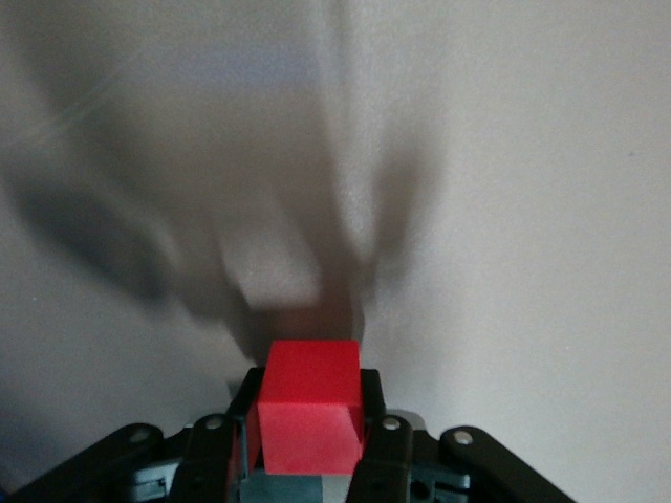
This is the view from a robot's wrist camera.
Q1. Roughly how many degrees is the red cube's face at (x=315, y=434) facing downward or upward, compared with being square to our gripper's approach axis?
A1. Down by 13°.

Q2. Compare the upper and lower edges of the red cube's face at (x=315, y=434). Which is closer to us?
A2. Upper.

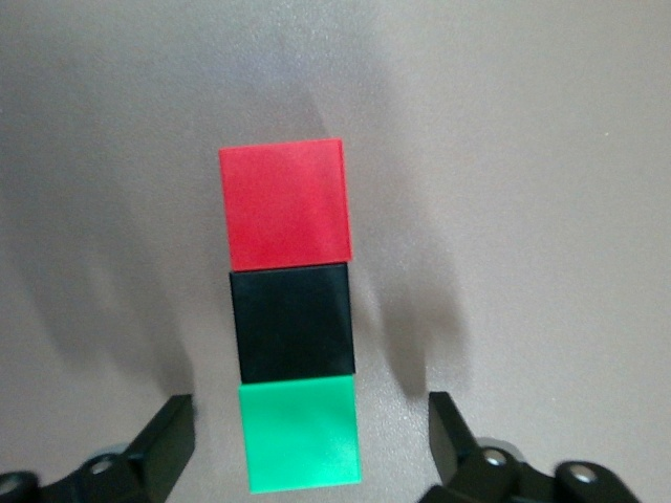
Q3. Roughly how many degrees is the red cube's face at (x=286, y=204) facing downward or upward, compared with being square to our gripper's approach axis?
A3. Up by 1°.

